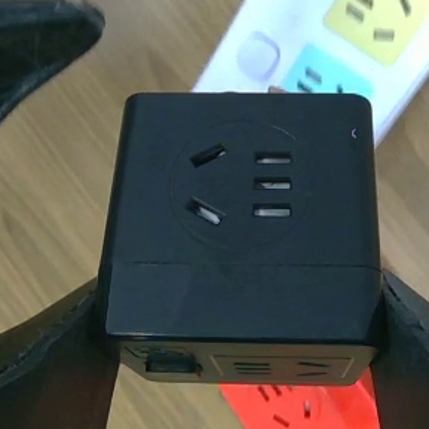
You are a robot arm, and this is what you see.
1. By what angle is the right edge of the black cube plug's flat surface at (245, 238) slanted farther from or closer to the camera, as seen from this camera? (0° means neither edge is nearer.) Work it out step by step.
Normal (right, down, forward): (-0.11, -0.38, -0.92)
Result: Closer to the camera by 4°
